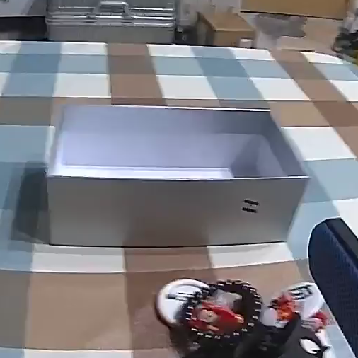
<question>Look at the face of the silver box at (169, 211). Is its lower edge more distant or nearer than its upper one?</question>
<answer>more distant</answer>
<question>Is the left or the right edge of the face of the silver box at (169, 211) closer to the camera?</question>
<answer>the left edge</answer>
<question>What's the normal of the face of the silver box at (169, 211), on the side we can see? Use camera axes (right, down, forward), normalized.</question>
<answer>[0.13, 0.61, -0.78]</answer>
